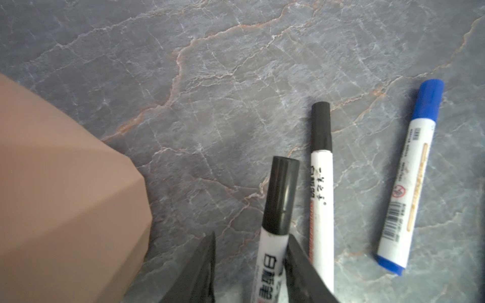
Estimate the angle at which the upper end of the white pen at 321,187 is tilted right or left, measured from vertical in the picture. 0°.
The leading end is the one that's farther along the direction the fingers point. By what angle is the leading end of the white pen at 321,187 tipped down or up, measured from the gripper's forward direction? Up by 52°.
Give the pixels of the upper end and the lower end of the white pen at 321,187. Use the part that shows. 321,101 and 322,290
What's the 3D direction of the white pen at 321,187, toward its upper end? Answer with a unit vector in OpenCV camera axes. (0.09, -0.98, 0.19)
